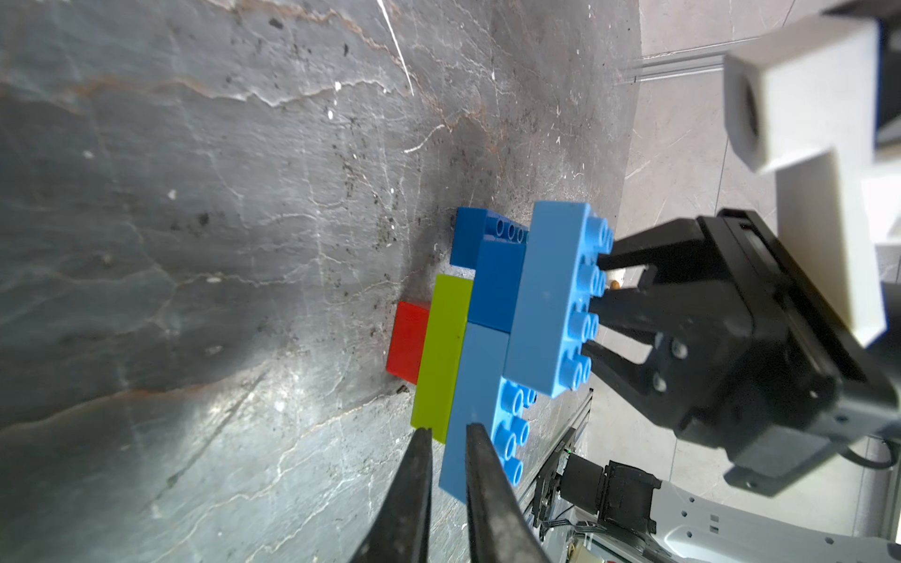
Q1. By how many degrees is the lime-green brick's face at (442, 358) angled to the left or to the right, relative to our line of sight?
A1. left by 32°

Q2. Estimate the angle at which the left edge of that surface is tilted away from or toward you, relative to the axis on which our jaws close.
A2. away by 30°

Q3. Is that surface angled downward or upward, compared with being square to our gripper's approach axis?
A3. up

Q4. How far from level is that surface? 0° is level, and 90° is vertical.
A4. 87°

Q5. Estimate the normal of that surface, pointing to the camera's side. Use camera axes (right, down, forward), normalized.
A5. [-0.50, -0.09, -0.86]

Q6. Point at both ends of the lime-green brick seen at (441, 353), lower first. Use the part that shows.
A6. (426, 439) and (455, 276)

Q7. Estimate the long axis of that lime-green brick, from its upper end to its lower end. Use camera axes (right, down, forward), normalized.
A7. [-0.18, 0.98, 0.00]

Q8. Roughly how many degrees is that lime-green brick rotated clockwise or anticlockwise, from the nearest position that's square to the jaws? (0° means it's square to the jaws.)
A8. clockwise by 12°

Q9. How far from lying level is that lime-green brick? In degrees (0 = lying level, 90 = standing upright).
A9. 1°

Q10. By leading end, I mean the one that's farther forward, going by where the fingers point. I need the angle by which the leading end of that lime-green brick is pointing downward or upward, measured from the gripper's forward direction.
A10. up by 61°

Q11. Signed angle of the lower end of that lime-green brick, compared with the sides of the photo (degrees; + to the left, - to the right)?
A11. 10

